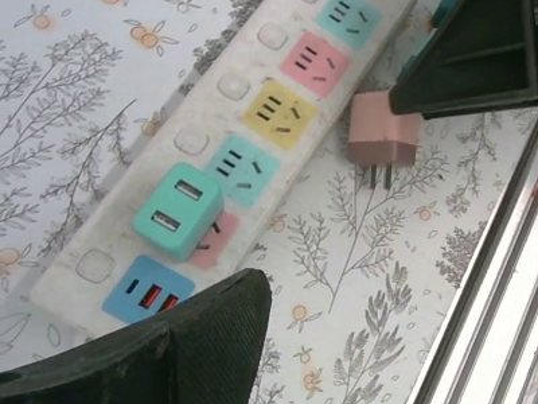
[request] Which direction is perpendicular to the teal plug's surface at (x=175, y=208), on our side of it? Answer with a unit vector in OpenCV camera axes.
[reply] x=0.04, y=-0.24, z=-0.97
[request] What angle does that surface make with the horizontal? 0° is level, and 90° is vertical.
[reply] 1°
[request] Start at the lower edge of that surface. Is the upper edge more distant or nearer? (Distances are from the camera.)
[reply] More distant
